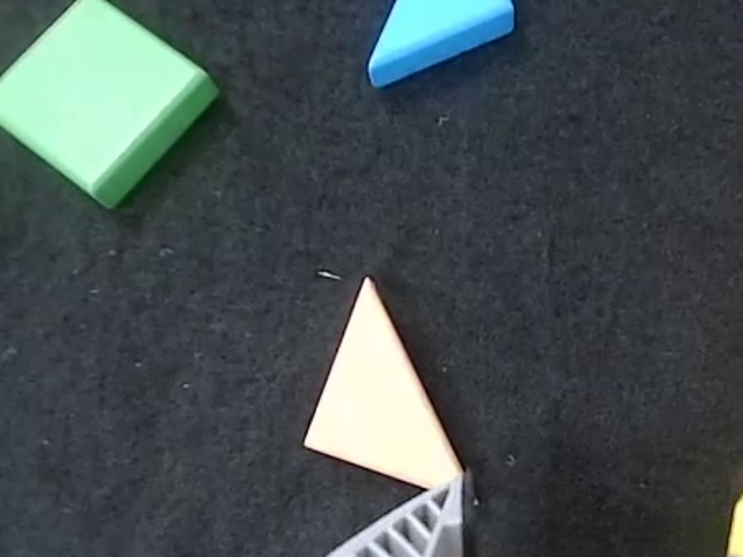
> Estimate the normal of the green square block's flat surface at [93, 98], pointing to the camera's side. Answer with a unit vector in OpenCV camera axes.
(-0.19, -0.33, -0.93)
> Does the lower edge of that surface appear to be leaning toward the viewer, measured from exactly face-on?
Yep
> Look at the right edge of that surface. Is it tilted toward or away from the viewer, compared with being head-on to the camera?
Toward the viewer
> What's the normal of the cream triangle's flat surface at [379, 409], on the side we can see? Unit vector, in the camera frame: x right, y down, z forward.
(-0.20, -0.32, -0.93)
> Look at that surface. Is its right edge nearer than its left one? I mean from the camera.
Yep
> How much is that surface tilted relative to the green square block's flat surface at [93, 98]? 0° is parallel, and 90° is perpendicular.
1°
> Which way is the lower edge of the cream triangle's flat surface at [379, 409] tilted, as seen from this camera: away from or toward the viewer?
Toward the viewer
